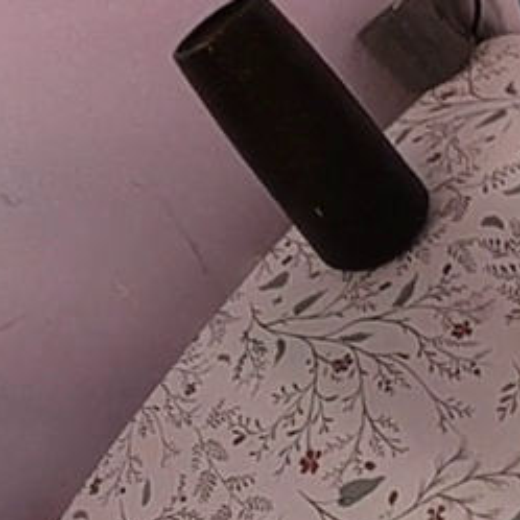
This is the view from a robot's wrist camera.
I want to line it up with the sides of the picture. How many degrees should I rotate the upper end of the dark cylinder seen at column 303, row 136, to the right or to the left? Turn it 38 degrees right.
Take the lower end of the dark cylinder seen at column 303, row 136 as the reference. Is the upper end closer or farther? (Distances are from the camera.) Closer.
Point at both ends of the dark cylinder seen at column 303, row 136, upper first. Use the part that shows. column 208, row 17 and column 396, row 257
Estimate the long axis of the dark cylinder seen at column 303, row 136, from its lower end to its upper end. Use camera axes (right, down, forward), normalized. [-0.62, -0.67, -0.41]
